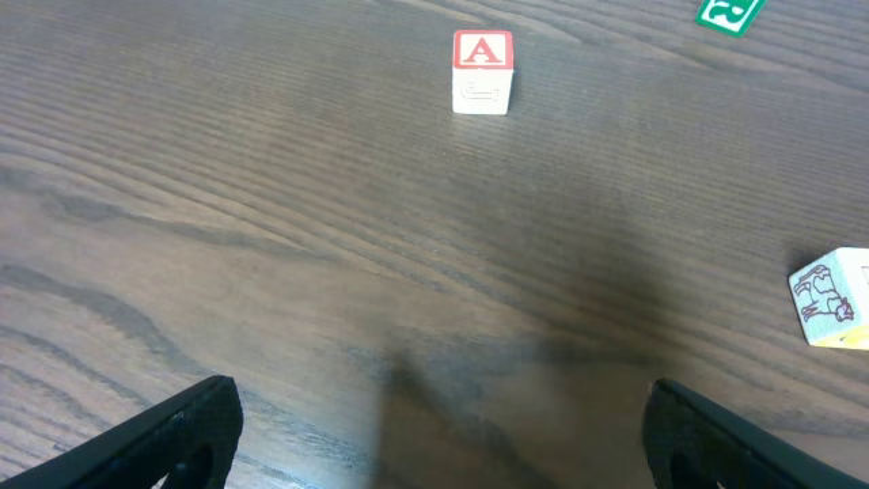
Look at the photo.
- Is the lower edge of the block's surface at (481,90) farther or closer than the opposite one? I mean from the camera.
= farther
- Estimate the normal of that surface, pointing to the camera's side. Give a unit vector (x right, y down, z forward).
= (-0.09, 0.88, -0.47)
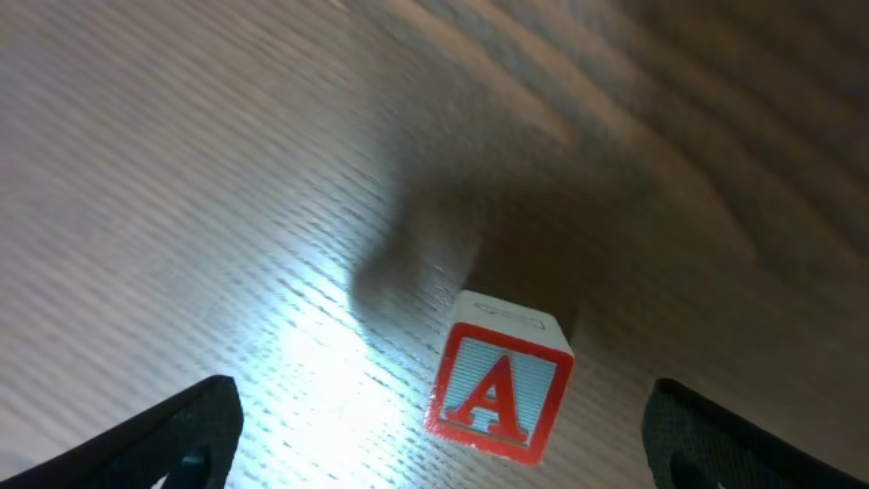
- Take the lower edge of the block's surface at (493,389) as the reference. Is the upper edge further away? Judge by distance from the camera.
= no
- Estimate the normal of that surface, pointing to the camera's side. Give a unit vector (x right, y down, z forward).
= (-0.09, 0.14, -0.99)
